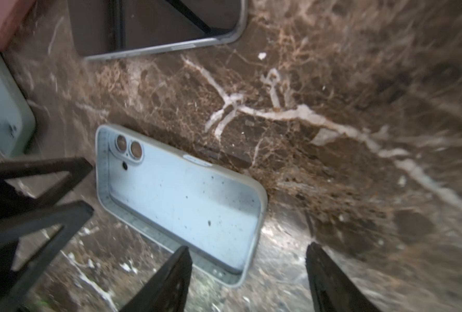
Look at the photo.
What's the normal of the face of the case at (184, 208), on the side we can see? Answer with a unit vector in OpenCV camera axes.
(-0.44, 0.18, -0.88)

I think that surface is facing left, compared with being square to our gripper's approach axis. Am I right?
yes

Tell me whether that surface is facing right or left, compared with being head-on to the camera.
left

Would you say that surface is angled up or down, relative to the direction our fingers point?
up

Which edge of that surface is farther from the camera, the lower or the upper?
lower

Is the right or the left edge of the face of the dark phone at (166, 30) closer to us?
right

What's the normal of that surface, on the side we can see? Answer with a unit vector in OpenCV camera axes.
(-0.44, 0.13, -0.89)

